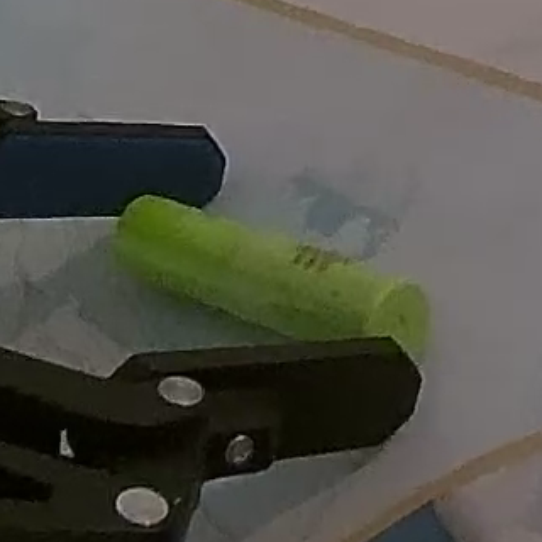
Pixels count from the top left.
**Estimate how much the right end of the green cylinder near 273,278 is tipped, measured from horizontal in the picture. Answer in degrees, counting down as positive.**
19

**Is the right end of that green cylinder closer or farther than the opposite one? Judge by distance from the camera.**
Closer.

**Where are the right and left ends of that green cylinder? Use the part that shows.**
431,330 and 117,225

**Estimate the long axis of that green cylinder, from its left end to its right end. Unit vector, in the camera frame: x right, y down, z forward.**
x=0.67, y=0.21, z=-0.71

